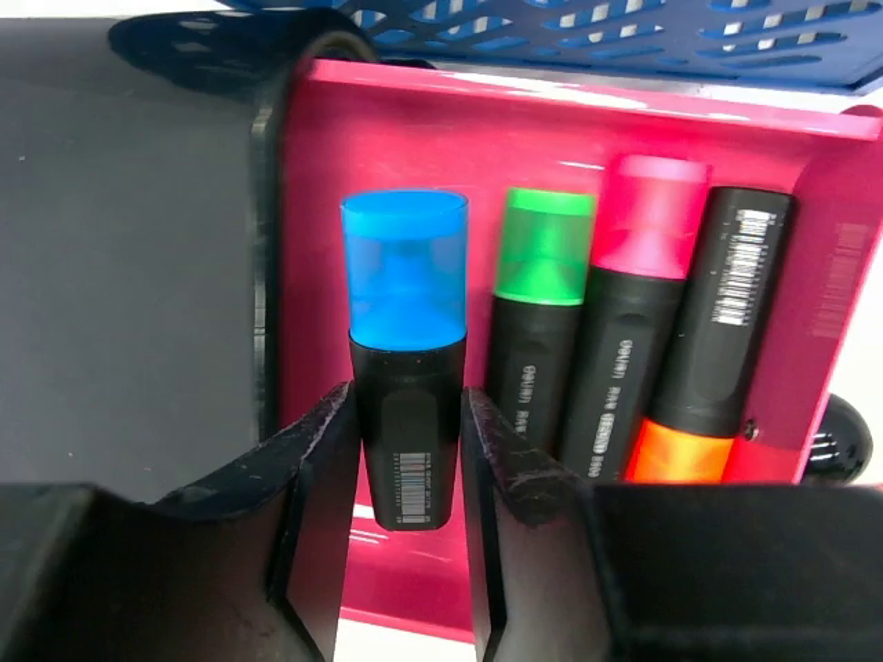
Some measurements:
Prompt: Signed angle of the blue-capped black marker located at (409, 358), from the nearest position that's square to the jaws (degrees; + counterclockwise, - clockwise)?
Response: -2

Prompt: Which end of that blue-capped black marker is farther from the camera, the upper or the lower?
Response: lower

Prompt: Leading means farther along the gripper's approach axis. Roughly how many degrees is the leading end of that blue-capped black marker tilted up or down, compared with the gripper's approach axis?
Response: up by 72 deg

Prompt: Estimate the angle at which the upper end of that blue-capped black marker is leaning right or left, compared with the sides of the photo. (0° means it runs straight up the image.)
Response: 0 deg

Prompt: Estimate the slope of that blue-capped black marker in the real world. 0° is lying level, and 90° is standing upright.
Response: 18 deg

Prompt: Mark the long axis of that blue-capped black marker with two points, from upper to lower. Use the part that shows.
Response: (410, 190) and (408, 529)

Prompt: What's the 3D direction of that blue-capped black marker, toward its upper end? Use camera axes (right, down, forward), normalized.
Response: (0.04, -0.84, -0.54)

